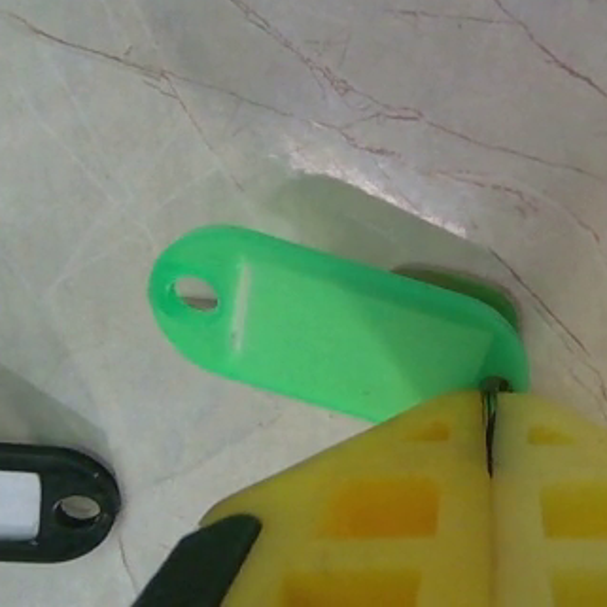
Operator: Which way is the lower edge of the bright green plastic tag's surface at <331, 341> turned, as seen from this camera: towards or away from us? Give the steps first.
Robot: Normal (right, down, forward): [-0.38, 0.43, -0.82]
Result: away from us
